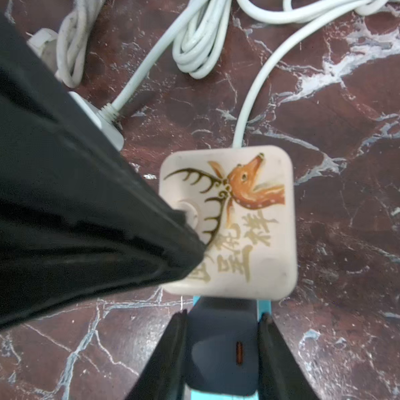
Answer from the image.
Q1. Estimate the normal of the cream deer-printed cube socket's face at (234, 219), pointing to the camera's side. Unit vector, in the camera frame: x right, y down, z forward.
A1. (-0.24, -0.14, -0.96)

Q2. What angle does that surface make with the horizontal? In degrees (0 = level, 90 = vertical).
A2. 1 deg

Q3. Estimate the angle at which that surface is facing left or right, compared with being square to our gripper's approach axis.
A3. Left by 11 deg

